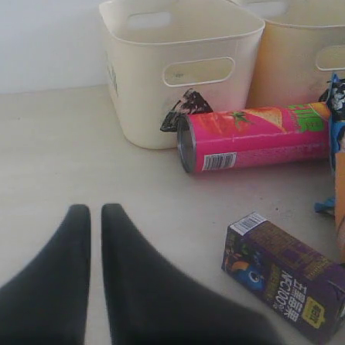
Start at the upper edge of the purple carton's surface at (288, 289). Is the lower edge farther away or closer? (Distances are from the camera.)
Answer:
farther away
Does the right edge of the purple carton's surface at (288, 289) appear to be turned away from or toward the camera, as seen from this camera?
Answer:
toward
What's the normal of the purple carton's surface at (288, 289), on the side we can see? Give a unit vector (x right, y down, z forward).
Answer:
x=-0.73, y=0.40, z=-0.55
